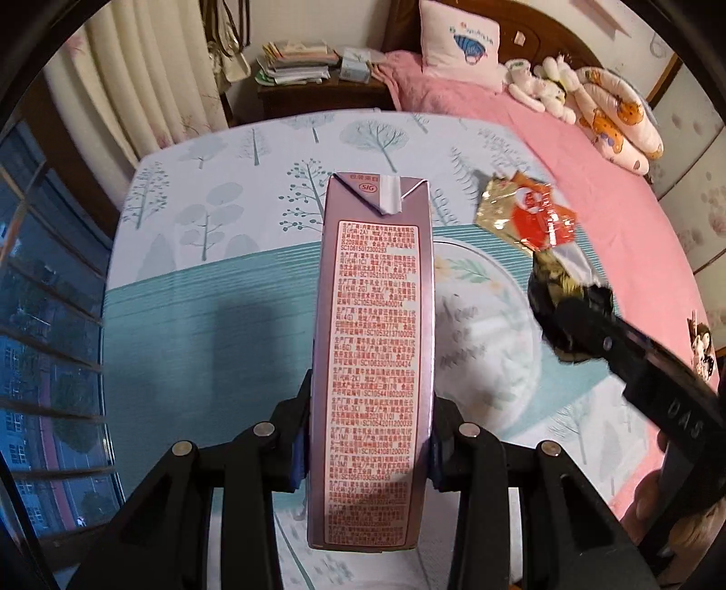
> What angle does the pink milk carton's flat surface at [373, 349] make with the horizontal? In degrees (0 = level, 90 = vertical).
9°
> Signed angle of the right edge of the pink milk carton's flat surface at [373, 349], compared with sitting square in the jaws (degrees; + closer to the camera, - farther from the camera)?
-3
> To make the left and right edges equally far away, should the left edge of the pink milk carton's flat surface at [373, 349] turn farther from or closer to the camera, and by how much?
turn it farther from the camera by 6°
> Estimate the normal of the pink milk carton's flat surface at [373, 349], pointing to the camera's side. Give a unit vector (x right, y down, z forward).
[0.07, -0.26, -0.96]
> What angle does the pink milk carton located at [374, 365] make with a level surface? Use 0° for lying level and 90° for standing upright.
8°
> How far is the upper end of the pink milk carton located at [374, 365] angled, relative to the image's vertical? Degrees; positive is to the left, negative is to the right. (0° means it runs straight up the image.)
-2
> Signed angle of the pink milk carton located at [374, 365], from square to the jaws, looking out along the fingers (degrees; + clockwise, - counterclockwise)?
2
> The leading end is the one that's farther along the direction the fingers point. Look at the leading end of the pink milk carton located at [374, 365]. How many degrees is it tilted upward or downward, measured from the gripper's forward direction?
upward by 61°
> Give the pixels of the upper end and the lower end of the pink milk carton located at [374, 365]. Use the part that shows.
[379, 172] and [364, 553]
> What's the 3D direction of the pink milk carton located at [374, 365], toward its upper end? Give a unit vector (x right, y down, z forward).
[0.04, -0.96, 0.27]
